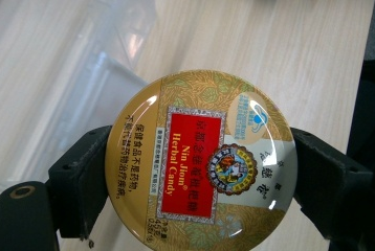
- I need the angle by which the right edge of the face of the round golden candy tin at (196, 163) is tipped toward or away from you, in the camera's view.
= Away by 4 degrees.
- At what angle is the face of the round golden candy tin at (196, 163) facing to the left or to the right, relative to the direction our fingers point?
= Left by 2 degrees.
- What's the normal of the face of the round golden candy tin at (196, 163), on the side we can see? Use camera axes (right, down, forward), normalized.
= [0.03, -0.04, -1.00]
